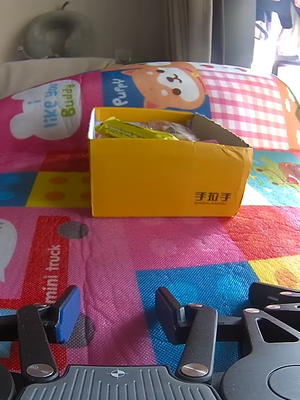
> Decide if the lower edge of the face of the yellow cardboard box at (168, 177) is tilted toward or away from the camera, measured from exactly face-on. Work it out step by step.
Normal (right, down, forward): (0.17, 0.47, -0.87)
Result: Away from the camera.
